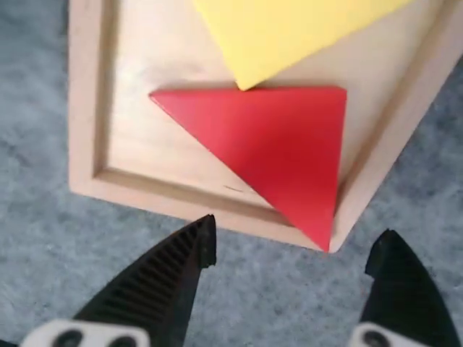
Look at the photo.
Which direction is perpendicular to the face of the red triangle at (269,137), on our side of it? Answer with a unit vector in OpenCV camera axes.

x=-0.05, y=0.52, z=-0.86

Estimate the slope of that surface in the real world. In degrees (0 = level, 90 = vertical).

1°.

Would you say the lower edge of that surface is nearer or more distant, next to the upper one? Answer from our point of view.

More distant.

